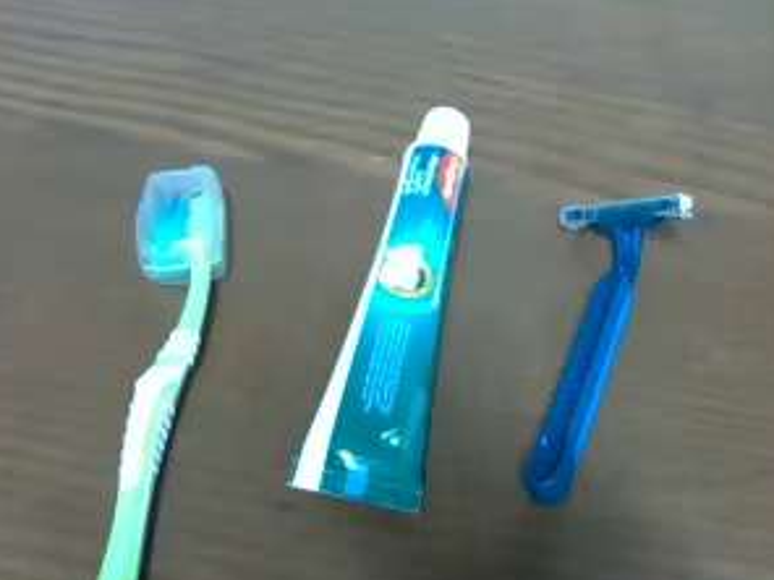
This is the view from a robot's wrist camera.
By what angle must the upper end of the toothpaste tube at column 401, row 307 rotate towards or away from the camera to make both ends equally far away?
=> Turn it towards the camera by 36°
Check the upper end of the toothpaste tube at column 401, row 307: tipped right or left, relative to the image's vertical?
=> Right
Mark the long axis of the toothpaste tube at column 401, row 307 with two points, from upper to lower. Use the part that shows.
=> column 448, row 107 and column 356, row 500
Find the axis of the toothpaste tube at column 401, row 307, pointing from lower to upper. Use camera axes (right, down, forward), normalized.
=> (0.20, -0.80, 0.57)
